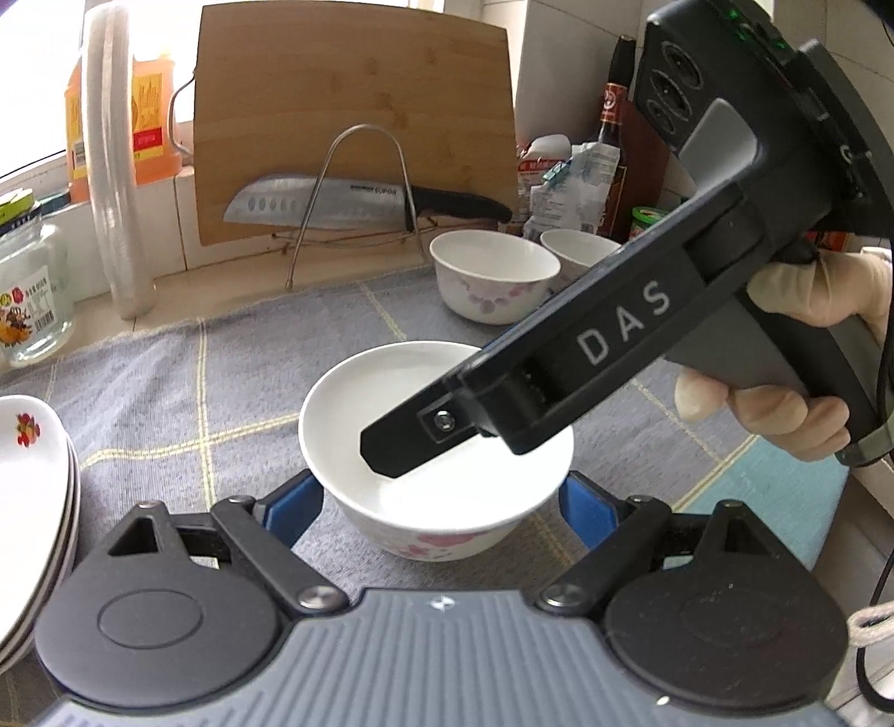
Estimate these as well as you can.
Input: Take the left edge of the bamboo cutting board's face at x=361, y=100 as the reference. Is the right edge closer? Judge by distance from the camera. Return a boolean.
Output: False
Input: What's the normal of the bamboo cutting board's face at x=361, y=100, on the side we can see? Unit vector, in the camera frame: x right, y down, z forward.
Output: x=0.51, y=0.25, z=-0.82
